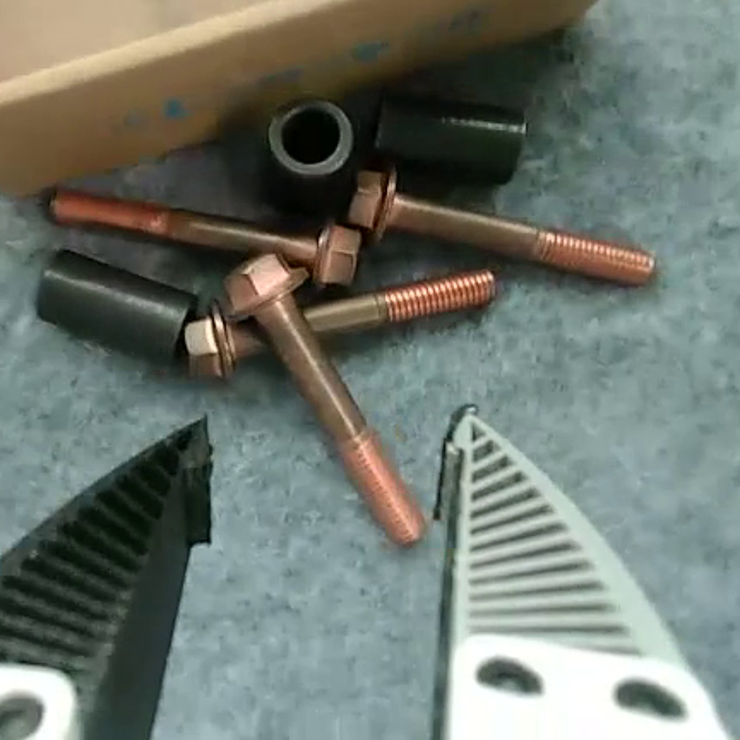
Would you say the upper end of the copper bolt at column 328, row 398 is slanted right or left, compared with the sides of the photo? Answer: left
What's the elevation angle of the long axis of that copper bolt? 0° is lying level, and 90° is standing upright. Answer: 17 degrees
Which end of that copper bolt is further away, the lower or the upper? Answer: the lower end
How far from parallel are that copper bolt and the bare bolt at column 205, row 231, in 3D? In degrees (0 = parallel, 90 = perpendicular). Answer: 51 degrees
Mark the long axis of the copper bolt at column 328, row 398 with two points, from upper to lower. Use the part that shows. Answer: column 247, row 261 and column 413, row 543
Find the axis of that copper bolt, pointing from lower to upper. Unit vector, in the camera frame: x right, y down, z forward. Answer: x=-0.47, y=-0.83, z=-0.31
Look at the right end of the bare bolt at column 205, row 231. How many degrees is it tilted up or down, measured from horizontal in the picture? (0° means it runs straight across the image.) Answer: 11 degrees down
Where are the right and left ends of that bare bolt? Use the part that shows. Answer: column 357, row 260 and column 48, row 201
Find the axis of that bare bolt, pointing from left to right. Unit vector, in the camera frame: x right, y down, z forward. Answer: x=0.98, y=0.21, z=0.02
